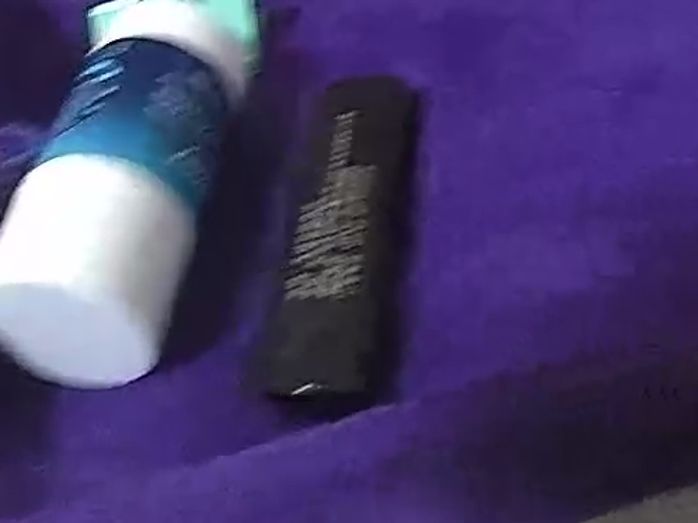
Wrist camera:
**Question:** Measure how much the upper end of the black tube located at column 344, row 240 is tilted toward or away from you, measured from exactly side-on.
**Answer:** Away by 41°.

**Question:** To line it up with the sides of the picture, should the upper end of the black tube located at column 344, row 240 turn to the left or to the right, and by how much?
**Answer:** Turn it left by 11°.

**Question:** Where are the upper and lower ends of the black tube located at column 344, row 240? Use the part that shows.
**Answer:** column 379, row 74 and column 316, row 408

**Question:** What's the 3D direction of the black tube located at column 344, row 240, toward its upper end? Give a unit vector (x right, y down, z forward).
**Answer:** x=0.13, y=-0.78, z=0.61

